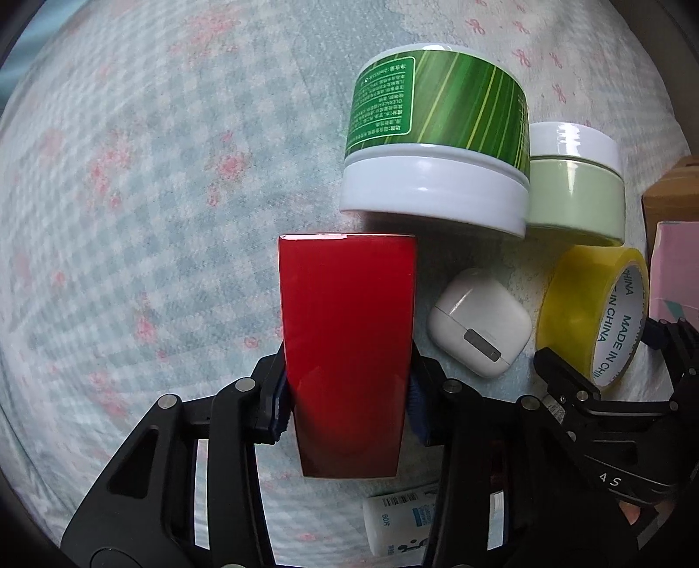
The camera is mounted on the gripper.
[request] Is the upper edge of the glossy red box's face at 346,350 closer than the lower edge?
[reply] yep
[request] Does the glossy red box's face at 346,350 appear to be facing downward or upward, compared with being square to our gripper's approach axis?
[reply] up
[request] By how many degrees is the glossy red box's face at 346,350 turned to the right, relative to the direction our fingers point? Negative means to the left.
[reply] 0
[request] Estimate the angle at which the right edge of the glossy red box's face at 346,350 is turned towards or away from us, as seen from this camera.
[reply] 0°
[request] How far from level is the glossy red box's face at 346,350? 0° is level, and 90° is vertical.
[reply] 3°
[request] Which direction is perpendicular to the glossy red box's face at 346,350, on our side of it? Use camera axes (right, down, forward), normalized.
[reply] x=0.02, y=0.17, z=-0.99
